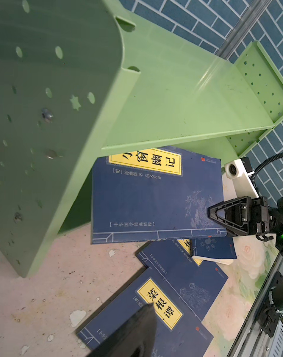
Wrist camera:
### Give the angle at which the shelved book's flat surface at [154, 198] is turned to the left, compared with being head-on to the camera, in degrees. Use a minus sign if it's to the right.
-24

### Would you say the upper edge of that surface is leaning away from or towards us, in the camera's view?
away from us

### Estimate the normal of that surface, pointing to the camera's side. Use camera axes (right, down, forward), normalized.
(0.36, -0.30, -0.89)

